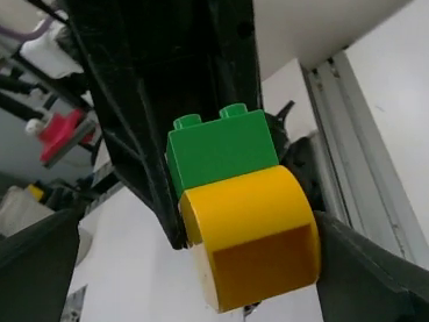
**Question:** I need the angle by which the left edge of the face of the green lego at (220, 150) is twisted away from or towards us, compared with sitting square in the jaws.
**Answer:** towards by 8°

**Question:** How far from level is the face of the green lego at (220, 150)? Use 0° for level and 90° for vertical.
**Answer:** 62°

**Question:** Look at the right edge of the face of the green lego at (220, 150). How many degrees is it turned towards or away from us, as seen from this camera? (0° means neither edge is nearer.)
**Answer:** away by 9°

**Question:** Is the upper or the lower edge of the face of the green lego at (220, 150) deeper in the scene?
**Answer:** upper

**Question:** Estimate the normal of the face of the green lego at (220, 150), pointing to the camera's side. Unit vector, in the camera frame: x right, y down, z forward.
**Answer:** x=0.13, y=-0.18, z=-0.97

